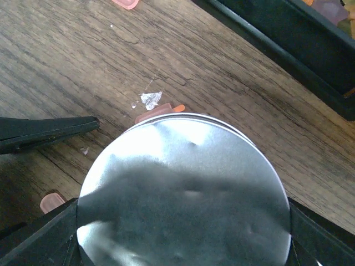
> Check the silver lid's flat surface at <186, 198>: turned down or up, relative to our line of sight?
Down
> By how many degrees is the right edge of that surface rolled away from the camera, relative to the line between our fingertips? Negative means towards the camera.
-3
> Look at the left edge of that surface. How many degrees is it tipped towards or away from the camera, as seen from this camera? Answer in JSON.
{"direction": "away", "degrees": 1}
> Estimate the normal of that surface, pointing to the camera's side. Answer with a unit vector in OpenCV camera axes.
x=-0.06, y=0.07, z=-1.00
